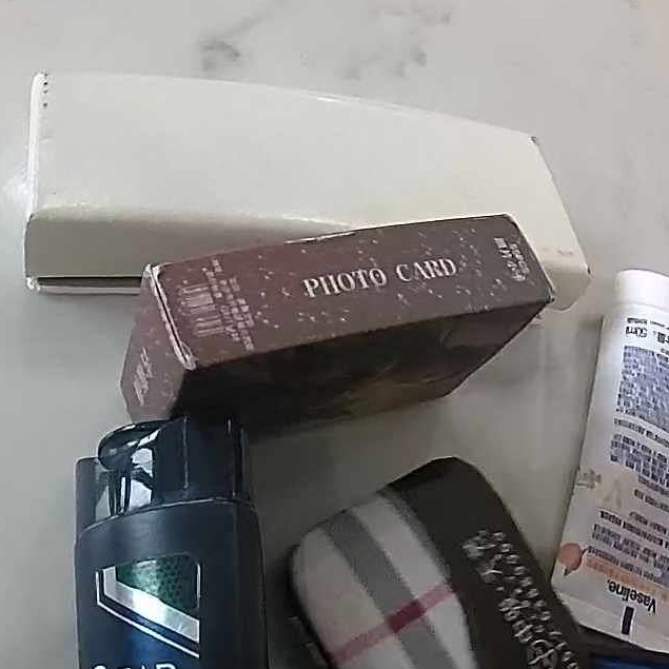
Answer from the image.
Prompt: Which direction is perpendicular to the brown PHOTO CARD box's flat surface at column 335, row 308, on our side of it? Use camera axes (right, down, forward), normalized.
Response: (0.34, -0.46, -0.82)

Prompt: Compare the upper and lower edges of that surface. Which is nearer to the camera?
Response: the lower edge

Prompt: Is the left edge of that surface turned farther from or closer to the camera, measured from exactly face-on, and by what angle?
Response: 23° closer to the camera

